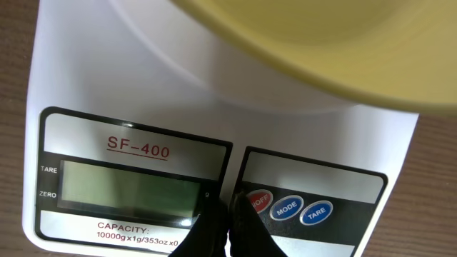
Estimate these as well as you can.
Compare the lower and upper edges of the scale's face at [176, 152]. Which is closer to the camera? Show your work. Normal (right, down, forward): (0.11, 0.26, -0.96)
Result: Upper.
